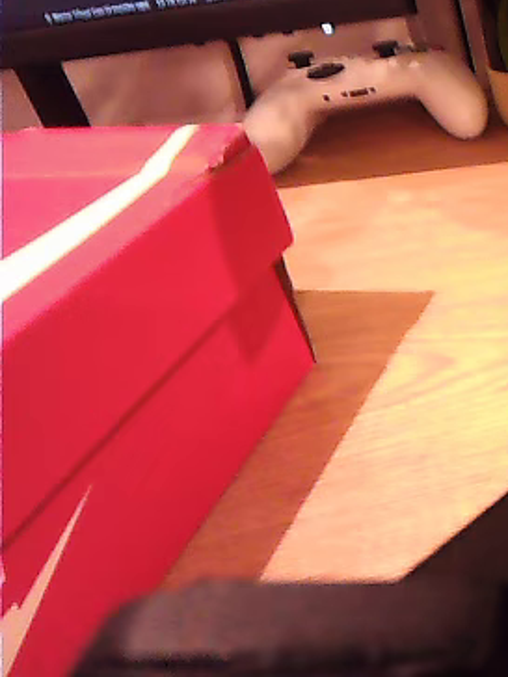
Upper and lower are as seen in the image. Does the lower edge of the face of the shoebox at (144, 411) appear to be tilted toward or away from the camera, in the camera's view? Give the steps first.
Normal (right, down, forward): (0.84, 0.13, -0.54)
Result: away from the camera
